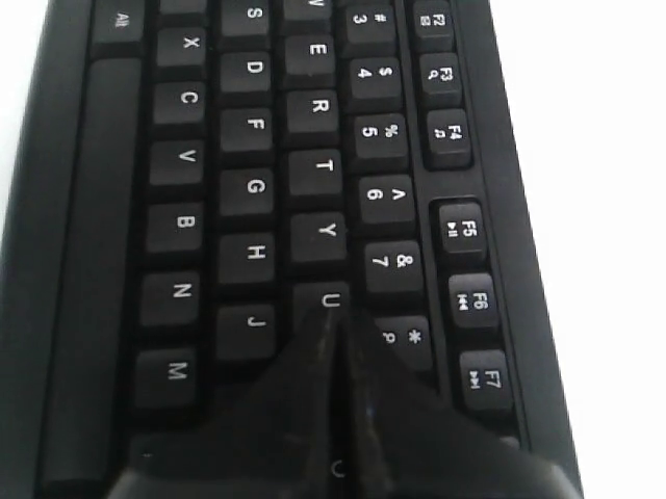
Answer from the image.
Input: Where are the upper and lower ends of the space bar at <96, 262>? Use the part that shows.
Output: <117, 56> and <72, 484>
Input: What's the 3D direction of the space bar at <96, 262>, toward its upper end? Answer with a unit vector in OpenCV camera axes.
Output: x=-0.04, y=-0.96, z=0.28
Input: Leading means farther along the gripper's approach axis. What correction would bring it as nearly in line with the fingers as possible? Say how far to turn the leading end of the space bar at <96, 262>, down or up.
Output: Turn it down by 51°
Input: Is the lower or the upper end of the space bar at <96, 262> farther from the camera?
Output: Upper
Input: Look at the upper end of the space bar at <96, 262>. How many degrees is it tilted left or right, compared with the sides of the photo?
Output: Right by 6°
